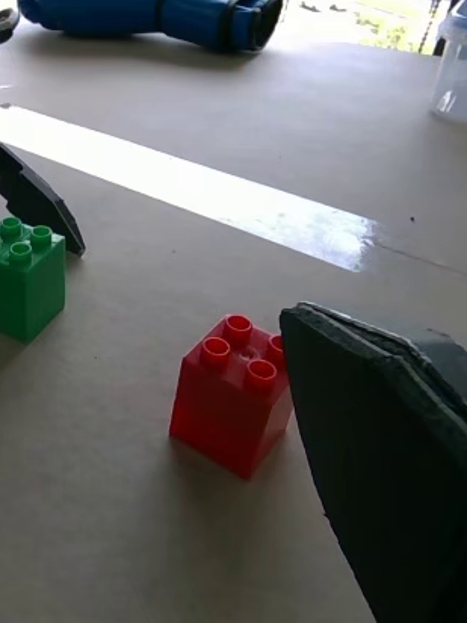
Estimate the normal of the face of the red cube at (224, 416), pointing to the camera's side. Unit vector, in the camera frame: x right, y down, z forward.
(-0.42, 0.42, -0.80)
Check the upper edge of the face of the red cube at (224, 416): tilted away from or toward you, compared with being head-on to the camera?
toward me
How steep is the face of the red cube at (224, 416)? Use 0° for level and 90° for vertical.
85°
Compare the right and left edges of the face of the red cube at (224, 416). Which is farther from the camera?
the left edge
